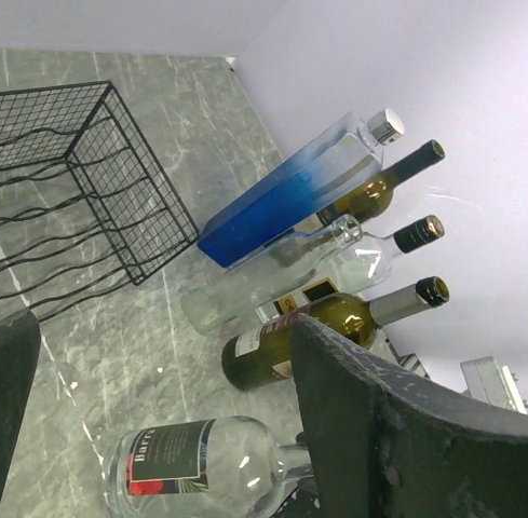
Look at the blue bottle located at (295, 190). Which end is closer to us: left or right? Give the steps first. Ends: right (397, 116); left (205, 255)
Axis, left to right (right, down, forward): (0.67, -0.42, -0.61)
Result: The right end
